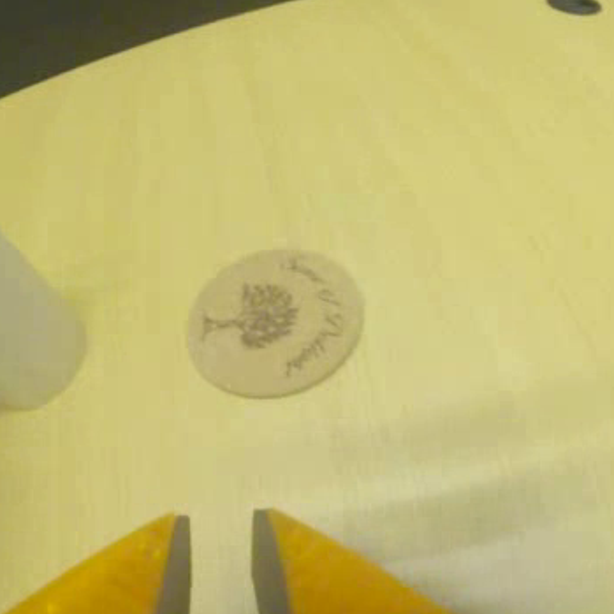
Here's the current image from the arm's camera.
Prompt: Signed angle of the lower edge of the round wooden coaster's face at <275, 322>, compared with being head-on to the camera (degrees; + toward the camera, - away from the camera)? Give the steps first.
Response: Normal (right, down, forward): x=-0.19, y=-0.59, z=-0.78
Result: 36

